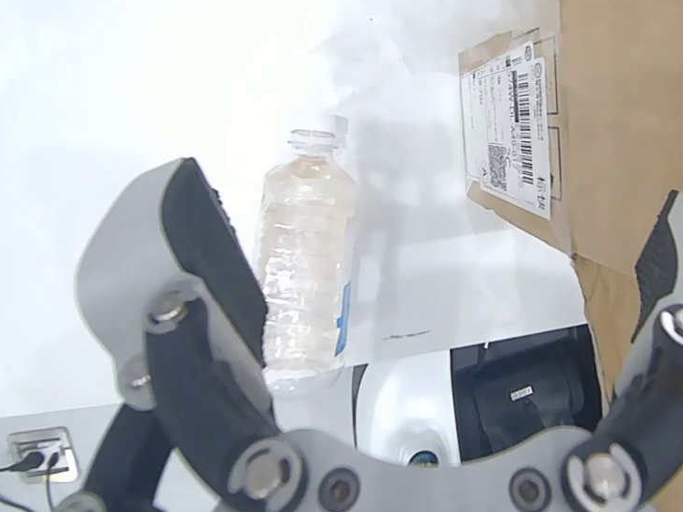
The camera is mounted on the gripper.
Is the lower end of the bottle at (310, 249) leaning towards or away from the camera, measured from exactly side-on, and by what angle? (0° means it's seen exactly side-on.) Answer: Away from the camera by 8 deg.
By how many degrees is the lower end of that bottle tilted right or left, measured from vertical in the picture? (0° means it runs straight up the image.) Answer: 0 deg.
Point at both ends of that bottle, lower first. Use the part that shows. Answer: (312, 394) and (310, 115)
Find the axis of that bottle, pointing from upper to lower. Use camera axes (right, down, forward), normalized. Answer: (0.02, 0.99, 0.15)
